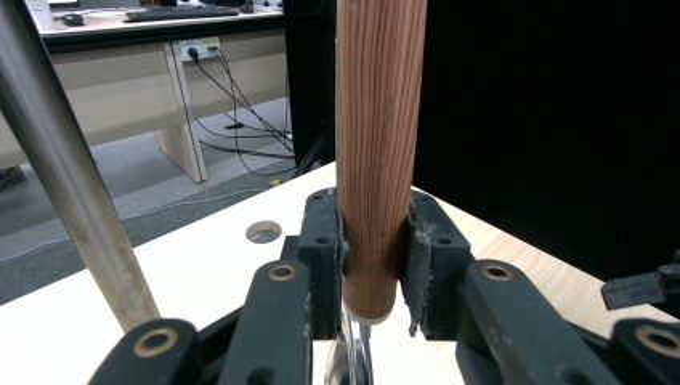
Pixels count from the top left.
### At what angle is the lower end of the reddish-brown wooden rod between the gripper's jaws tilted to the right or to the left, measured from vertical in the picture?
2 degrees left

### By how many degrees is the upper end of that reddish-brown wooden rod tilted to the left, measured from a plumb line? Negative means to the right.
4

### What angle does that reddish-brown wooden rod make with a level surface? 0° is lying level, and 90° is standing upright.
83 degrees

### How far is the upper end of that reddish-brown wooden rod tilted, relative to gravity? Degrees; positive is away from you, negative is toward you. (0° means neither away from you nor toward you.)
6

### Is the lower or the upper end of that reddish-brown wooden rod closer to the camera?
upper

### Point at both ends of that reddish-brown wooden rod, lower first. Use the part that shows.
<369, 323> and <380, 0>

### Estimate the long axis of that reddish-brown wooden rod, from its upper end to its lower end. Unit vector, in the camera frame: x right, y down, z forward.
x=0.01, y=0.90, z=0.43

